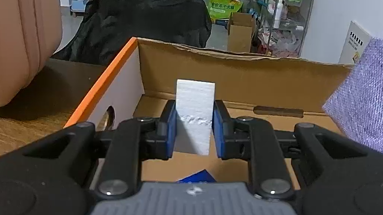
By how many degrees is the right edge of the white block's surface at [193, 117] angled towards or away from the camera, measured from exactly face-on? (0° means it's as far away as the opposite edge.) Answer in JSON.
{"direction": "towards", "degrees": 7}

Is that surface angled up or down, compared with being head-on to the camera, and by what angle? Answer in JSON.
{"direction": "down", "degrees": 11}

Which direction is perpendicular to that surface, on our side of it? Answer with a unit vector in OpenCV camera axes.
[-0.12, 0.16, -0.98]

